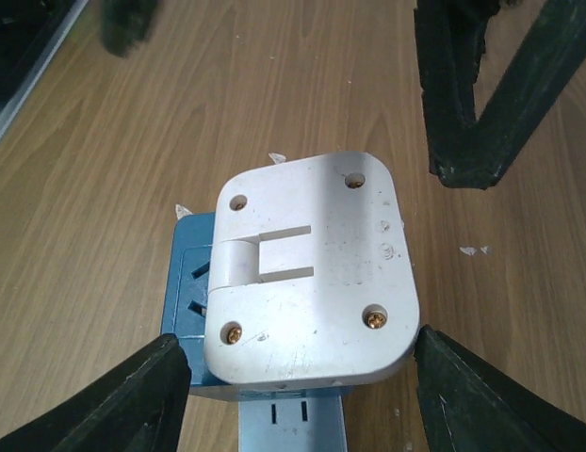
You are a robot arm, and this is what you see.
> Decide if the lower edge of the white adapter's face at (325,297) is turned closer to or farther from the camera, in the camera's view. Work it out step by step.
Normal (right, down, forward): x=-0.23, y=-0.48, z=-0.85
Result: closer to the camera
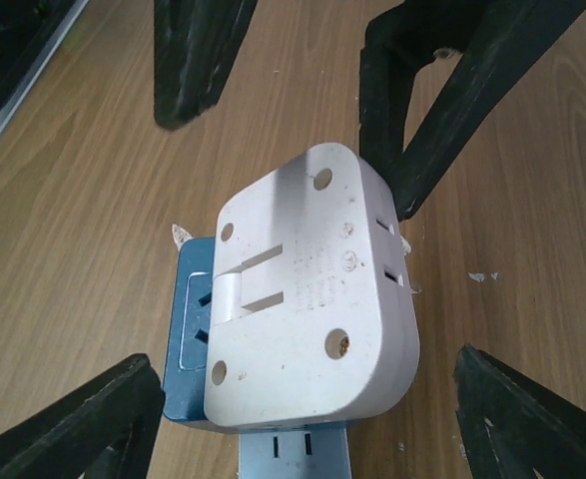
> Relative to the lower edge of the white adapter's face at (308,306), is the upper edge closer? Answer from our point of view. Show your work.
Normal (right, down, forward): x=-0.66, y=-0.33, z=-0.68
Result: no
